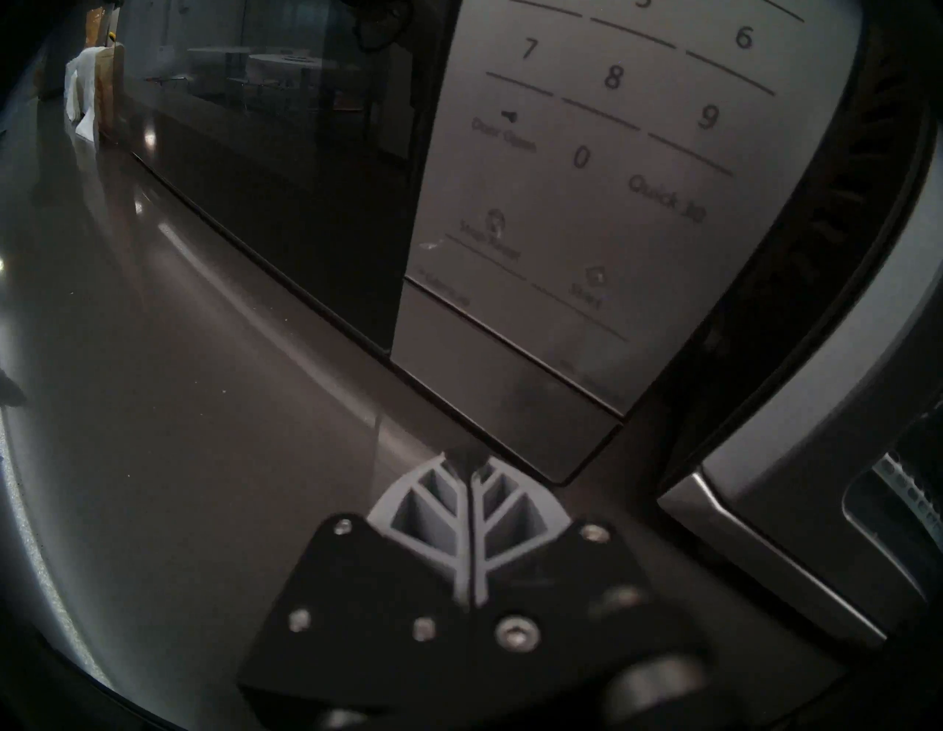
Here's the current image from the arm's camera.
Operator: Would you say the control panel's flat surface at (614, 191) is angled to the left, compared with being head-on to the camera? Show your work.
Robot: Normal (right, down, forward): (-0.55, 0.46, -0.70)
Result: Yep
